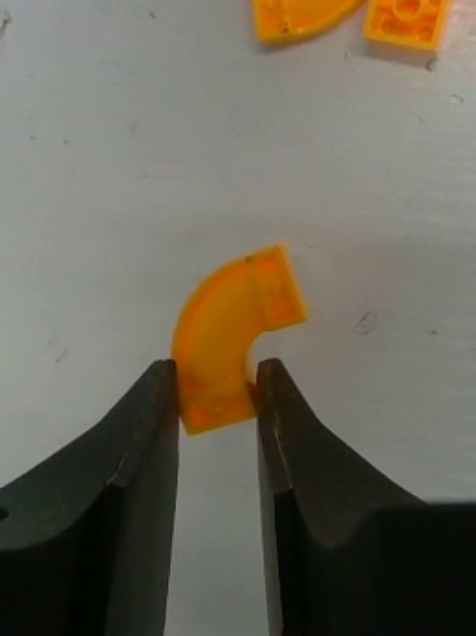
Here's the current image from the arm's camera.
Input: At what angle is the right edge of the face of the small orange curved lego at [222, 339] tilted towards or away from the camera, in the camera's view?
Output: towards the camera by 4 degrees
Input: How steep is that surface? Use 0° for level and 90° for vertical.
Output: 16 degrees
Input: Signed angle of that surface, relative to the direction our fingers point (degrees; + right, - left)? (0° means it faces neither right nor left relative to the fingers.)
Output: -2
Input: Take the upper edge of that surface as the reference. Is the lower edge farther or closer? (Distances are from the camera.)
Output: farther
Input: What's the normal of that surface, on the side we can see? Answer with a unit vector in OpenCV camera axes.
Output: (-0.04, 0.16, -0.99)
